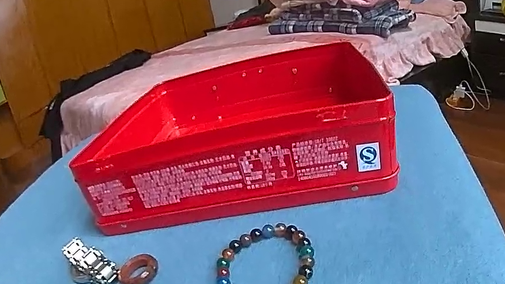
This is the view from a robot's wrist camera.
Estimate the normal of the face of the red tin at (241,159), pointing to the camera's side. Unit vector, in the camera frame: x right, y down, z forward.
[-0.11, 0.40, -0.91]
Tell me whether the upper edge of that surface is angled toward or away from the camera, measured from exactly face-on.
Toward
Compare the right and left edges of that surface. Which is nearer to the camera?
Right
